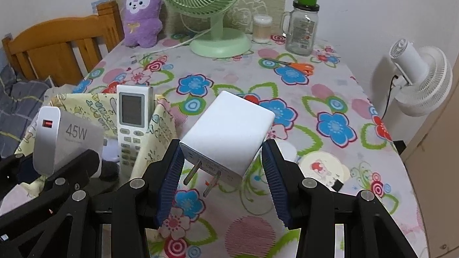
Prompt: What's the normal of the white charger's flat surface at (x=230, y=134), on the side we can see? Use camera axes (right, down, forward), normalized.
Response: (0.04, -0.50, -0.87)

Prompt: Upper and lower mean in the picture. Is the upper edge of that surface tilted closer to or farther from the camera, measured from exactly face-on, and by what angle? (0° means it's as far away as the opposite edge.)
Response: farther by 28 deg

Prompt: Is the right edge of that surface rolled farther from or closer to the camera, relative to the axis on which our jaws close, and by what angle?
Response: farther by 1 deg

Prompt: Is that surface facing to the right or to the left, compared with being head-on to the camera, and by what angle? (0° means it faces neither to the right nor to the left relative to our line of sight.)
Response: right by 3 deg

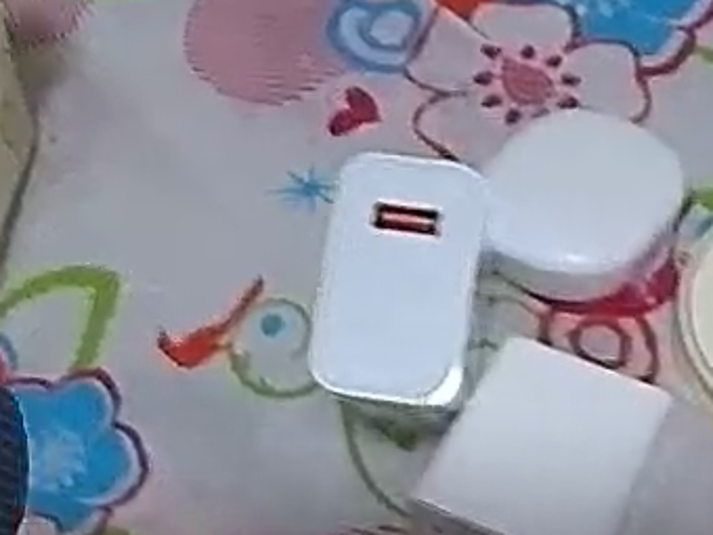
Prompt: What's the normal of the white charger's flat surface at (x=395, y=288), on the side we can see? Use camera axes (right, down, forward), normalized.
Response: (-0.11, -0.23, -0.97)

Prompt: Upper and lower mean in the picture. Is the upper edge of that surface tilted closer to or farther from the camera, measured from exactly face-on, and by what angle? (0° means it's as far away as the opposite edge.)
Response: farther by 12 deg

